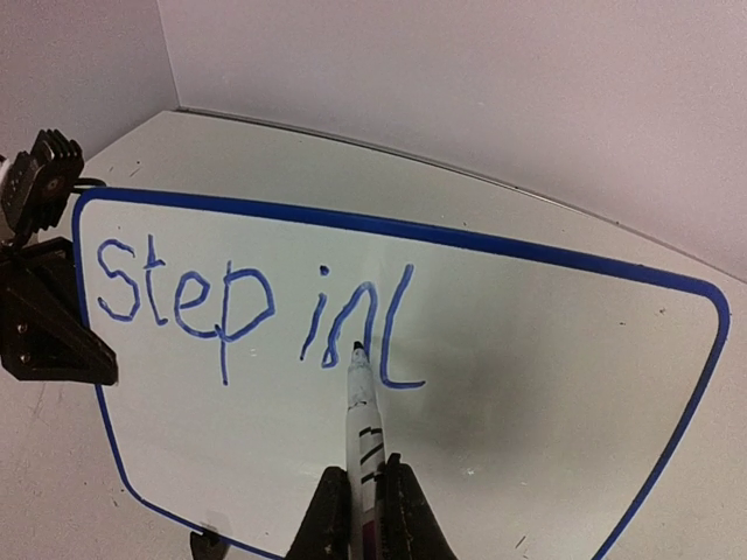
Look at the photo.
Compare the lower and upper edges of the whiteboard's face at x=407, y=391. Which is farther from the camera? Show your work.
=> Normal (right, down, forward): [-0.19, 0.27, -0.94]
Result: lower
